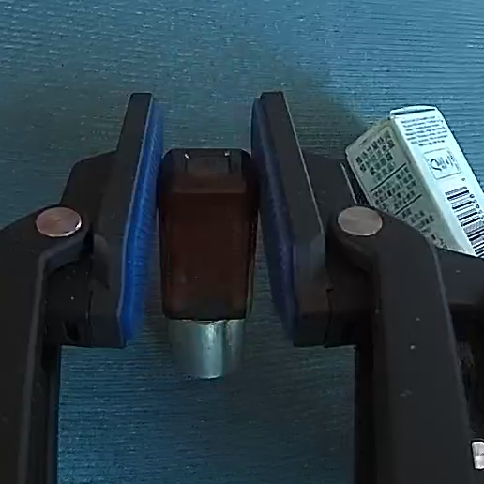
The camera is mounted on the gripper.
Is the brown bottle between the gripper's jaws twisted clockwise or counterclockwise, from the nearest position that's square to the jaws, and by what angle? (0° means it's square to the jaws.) counterclockwise by 1°
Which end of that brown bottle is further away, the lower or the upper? lower
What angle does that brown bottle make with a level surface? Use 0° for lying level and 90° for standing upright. 41°
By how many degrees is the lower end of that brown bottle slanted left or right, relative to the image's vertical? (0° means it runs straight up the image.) right by 1°
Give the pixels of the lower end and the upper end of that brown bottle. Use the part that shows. [209, 379] and [206, 148]
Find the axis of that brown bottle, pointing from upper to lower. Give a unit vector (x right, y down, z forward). (0.00, 0.87, 0.49)
